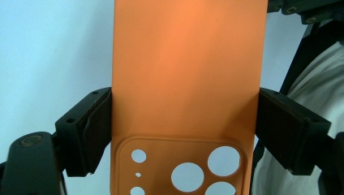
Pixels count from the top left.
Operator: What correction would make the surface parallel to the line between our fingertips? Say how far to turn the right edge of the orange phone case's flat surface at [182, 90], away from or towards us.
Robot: turn it towards us by 2°
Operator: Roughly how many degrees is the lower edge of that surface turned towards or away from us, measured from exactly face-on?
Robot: away by 2°
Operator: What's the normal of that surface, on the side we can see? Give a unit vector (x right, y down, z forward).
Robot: x=0.03, y=0.07, z=-1.00
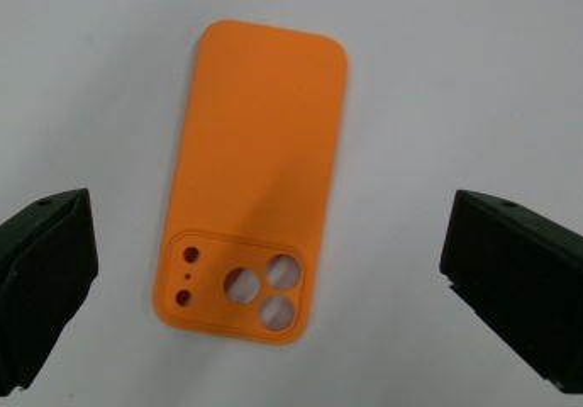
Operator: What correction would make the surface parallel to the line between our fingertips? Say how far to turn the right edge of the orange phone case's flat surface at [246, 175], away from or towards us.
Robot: turn it towards us by 1°
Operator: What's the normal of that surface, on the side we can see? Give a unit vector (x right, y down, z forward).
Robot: x=0.15, y=-0.07, z=-0.99
